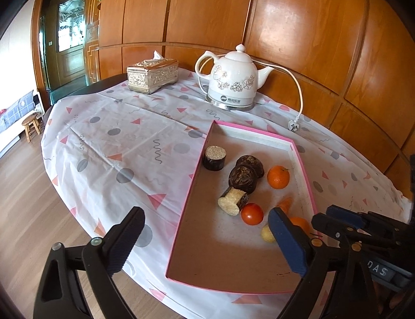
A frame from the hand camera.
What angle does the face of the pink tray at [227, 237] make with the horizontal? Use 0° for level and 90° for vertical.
0°.
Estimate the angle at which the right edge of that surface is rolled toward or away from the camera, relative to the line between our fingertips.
7° away.
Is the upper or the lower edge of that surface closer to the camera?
Lower.
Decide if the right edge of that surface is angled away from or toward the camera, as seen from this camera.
Away.
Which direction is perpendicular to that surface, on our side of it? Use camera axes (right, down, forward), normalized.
x=0.14, y=-0.72, z=-0.68
